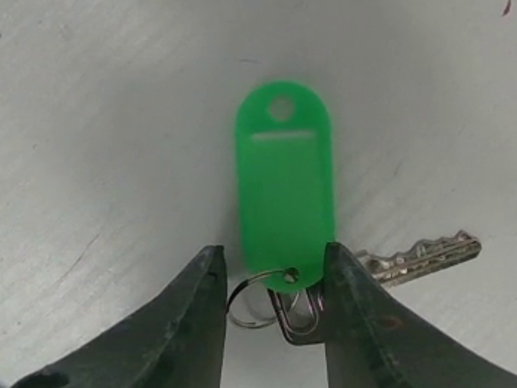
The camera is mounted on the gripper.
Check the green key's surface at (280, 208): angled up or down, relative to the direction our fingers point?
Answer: Up
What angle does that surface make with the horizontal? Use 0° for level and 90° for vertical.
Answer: 5 deg
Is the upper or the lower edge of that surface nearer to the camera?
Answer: The upper edge
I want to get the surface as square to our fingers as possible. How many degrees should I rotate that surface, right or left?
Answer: Turn it left by 1 deg
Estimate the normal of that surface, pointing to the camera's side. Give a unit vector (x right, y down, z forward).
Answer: (-0.02, 0.22, -0.98)
